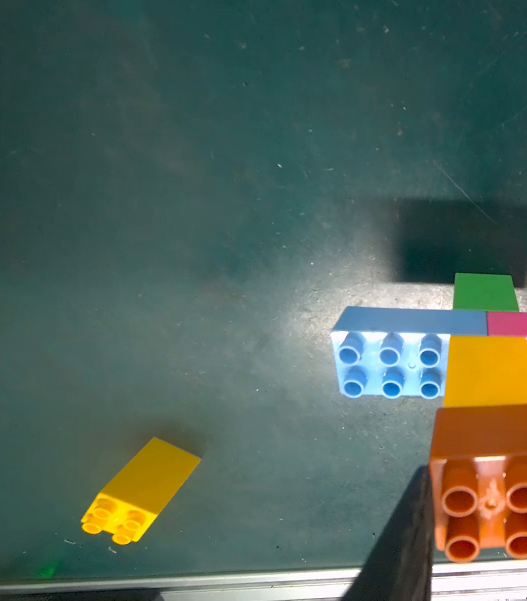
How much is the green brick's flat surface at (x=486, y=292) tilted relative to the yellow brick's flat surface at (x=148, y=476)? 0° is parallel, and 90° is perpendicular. 42°.
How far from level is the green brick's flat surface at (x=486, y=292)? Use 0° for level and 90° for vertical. 87°.
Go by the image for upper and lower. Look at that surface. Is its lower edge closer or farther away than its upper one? Closer.
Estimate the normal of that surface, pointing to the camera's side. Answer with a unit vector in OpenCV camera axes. (-0.23, -0.88, -0.42)
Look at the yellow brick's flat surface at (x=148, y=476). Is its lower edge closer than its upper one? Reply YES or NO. YES
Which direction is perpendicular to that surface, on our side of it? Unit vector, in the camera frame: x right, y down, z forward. (0.42, -0.67, -0.62)
